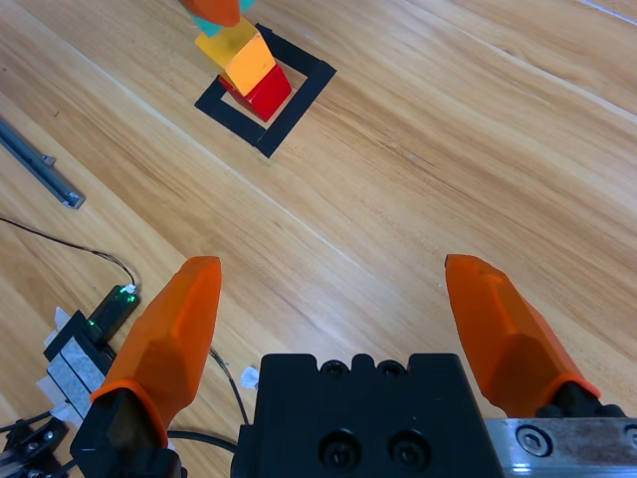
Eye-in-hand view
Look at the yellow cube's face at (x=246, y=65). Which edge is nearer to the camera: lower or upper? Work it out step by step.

Normal (right, down, forward): [0.67, 0.68, -0.30]
Result: Upper

